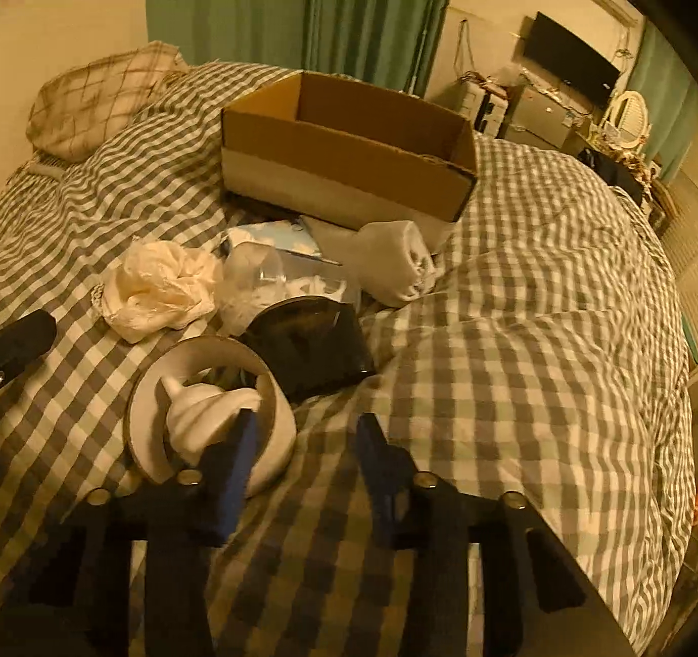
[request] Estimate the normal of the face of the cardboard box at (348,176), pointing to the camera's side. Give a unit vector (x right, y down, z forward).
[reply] x=-0.27, y=0.76, z=-0.59
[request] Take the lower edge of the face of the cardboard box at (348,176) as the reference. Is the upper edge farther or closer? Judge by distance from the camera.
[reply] closer
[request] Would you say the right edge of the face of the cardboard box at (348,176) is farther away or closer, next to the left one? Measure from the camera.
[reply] closer
